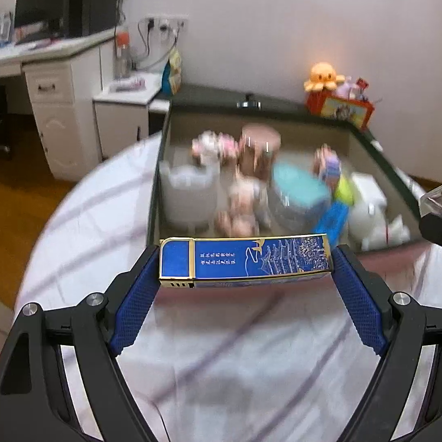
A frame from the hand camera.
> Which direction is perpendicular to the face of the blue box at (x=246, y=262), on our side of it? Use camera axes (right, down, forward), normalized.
(0.03, -0.46, -0.89)
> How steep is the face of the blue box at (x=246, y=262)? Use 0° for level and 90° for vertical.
14°
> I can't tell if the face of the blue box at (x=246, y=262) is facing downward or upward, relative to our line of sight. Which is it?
Upward
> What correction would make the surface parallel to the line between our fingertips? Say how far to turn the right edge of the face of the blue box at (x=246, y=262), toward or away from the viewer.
Turn it 6° toward the viewer
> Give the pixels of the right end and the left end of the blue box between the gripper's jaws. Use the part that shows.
(x=331, y=253) and (x=158, y=262)
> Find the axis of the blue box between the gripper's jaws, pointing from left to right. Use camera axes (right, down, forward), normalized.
(1.00, -0.02, 0.04)
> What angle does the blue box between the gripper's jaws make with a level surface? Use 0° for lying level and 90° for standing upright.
6°
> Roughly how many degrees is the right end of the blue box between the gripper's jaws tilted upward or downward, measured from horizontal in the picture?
3° upward
